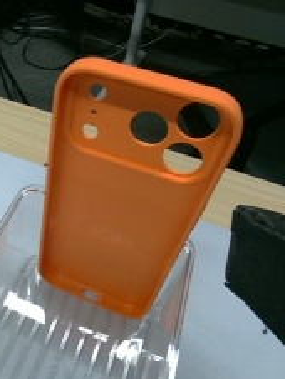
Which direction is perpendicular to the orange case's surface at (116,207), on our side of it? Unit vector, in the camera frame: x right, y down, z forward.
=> x=-0.20, y=0.58, z=-0.79
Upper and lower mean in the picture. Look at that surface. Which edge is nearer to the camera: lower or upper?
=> The upper edge
